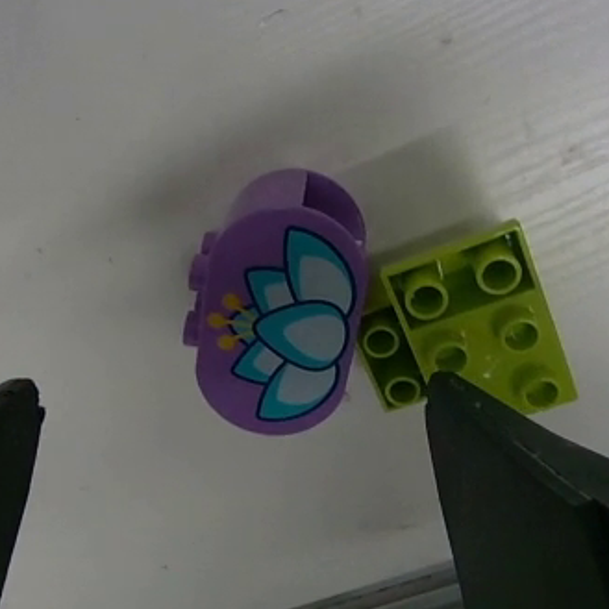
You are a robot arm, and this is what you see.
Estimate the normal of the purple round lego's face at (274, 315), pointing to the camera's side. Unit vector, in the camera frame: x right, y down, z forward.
[-0.05, 0.43, -0.90]

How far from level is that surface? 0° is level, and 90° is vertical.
1 degree

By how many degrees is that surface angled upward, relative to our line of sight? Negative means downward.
-26

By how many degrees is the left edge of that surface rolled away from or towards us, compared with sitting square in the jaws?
Away from us by 6 degrees

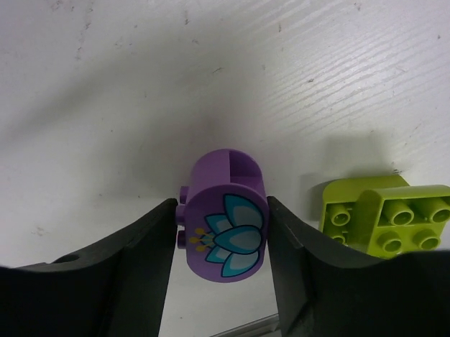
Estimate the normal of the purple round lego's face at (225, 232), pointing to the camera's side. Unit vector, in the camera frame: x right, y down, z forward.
[-0.01, 0.49, -0.87]

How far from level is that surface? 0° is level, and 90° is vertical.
3 degrees

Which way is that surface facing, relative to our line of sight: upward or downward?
Downward

